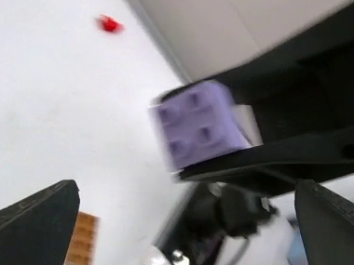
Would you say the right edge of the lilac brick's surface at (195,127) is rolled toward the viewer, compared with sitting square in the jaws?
yes
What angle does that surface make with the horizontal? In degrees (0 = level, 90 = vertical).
73°
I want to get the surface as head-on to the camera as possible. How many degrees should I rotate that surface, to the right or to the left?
turn it to the right by 19°
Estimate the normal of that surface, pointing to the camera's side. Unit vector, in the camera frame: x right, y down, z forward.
[-0.36, -0.02, -0.93]
